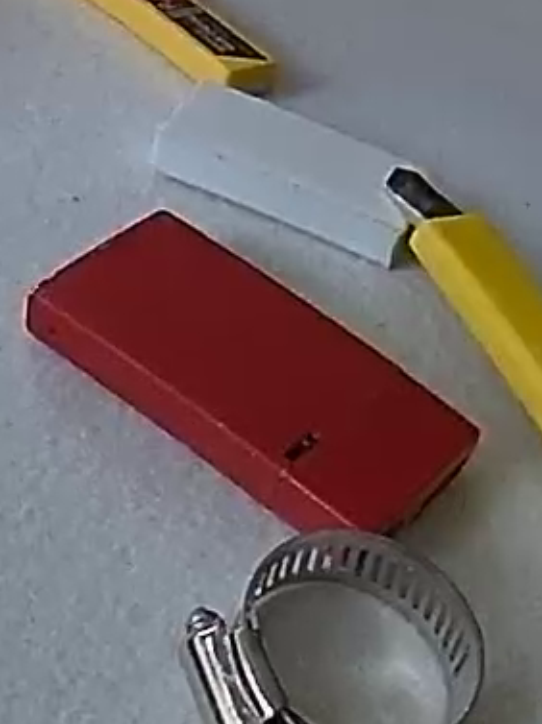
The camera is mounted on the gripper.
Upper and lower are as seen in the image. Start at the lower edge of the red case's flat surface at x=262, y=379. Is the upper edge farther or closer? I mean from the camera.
Farther.
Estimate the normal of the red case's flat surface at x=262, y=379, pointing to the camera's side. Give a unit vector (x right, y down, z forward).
[0.22, -0.69, -0.69]
